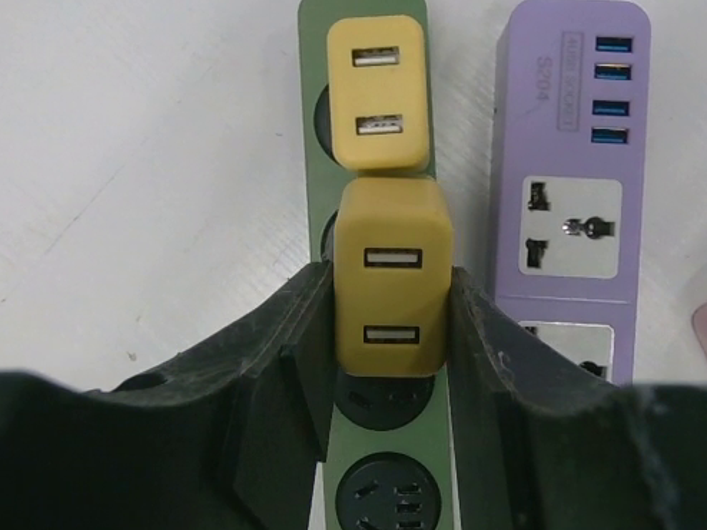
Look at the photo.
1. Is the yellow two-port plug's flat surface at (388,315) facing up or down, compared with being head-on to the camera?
down
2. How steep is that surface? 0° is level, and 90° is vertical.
21 deg
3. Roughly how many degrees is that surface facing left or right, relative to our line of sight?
0 deg
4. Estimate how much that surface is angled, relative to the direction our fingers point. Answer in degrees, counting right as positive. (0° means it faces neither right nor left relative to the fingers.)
3
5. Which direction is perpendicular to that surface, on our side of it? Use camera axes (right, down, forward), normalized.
x=-0.06, y=0.45, z=-0.89
